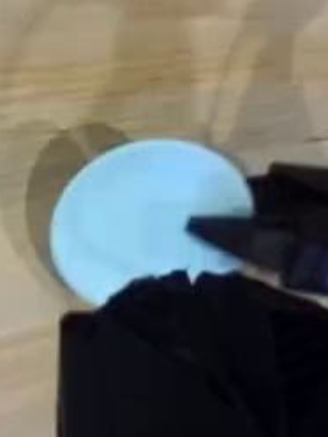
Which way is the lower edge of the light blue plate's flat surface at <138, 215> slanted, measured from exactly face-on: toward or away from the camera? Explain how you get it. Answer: Normal (right, down, forward): [0.20, 0.28, -0.94]
Result: away from the camera
